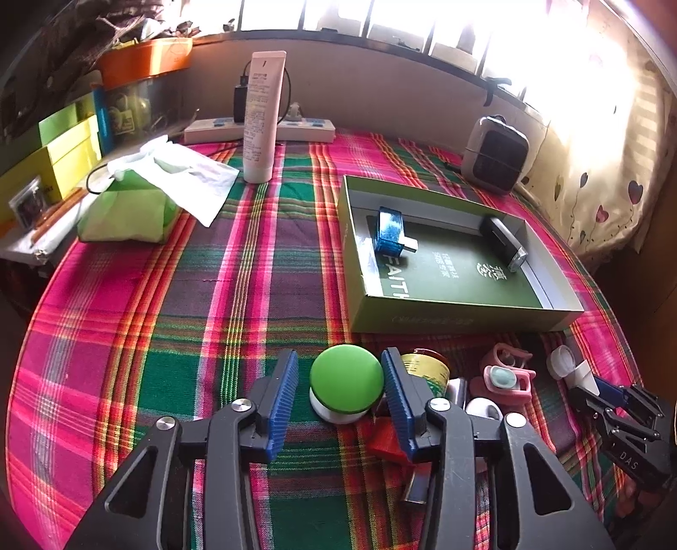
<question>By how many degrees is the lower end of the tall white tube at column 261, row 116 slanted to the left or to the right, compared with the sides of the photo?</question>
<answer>5 deg left</answer>
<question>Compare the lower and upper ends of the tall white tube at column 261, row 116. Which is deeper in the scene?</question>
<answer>Lower</answer>
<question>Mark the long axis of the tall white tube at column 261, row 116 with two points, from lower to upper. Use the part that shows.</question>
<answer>column 257, row 183 and column 269, row 50</answer>
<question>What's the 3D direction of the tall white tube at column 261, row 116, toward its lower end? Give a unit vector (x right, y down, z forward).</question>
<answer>x=-0.18, y=0.73, z=0.67</answer>
